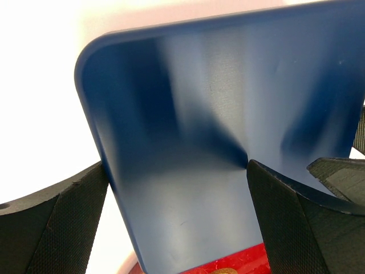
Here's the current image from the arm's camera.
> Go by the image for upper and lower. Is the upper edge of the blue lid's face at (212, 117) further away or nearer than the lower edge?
Nearer
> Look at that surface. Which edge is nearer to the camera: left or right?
The left edge
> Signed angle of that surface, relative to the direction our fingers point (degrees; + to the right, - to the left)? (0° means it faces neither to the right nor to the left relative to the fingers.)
17
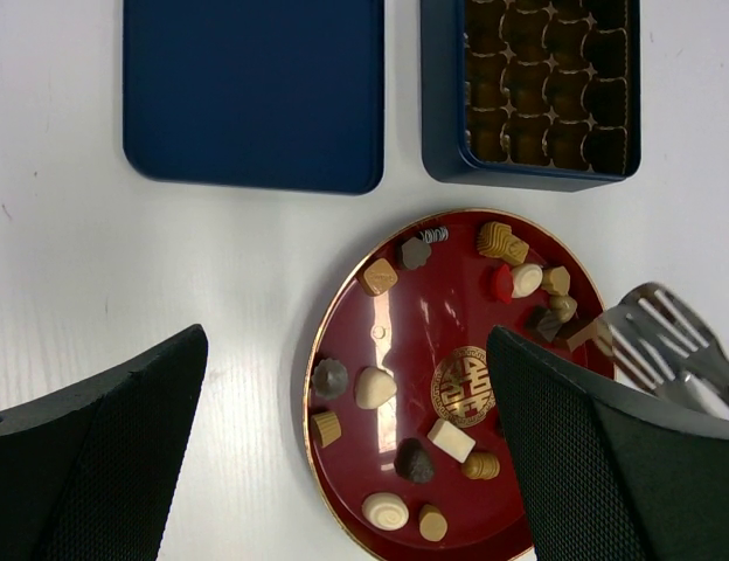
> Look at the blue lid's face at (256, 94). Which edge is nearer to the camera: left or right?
The left edge
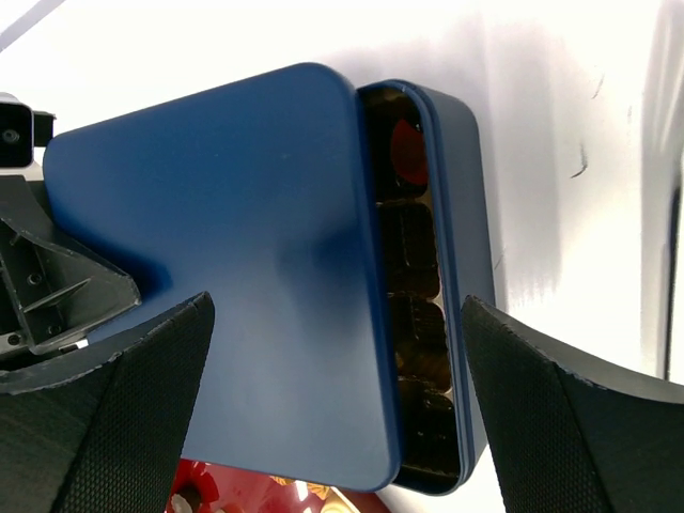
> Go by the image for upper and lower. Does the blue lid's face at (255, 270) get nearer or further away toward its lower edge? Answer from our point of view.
Further away
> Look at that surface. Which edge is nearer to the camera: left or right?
The right edge
